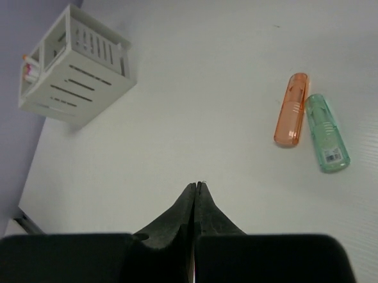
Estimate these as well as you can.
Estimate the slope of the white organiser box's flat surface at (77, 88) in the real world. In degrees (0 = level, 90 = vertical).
90°
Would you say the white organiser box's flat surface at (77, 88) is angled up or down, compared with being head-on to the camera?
down
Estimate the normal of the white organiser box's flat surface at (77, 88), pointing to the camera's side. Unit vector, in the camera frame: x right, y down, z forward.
x=0.18, y=0.87, z=-0.46
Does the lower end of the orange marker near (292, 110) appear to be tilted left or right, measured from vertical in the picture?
left
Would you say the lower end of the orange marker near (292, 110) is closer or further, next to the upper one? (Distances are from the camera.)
closer
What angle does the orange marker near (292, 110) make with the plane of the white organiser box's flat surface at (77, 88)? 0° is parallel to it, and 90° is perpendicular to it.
58°
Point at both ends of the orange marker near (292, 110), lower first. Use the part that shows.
(285, 146) and (301, 72)
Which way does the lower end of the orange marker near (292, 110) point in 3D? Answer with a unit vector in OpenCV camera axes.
x=-0.25, y=0.96, z=-0.12
